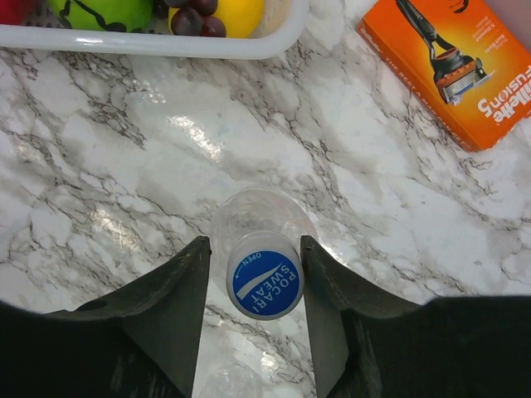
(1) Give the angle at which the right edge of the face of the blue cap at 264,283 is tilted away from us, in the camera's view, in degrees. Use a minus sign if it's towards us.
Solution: 2
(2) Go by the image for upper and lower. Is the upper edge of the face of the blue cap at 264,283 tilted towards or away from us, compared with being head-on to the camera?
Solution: towards
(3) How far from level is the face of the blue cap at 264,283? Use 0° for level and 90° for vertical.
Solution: 2 degrees
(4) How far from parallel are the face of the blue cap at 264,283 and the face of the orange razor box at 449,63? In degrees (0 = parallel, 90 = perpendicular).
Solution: 2 degrees
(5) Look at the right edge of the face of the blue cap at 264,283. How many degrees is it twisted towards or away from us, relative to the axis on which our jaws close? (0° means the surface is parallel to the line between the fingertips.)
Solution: 3 degrees away
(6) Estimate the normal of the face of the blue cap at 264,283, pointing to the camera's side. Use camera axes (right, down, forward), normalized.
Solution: (0.04, 0.07, -1.00)
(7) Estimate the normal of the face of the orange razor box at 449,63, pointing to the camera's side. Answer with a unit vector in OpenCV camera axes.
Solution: (0.00, 0.08, -1.00)
